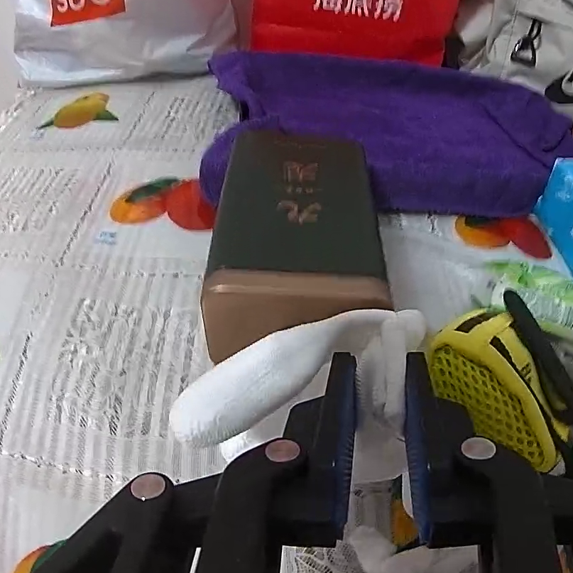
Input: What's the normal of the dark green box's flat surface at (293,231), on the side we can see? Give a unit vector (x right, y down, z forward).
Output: (0.05, -0.63, -0.77)
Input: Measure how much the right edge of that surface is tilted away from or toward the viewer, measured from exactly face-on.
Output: 6° away from the viewer
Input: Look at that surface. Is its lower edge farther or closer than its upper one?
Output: closer
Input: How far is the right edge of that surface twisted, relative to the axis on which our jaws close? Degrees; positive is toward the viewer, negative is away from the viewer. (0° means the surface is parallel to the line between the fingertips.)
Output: -11
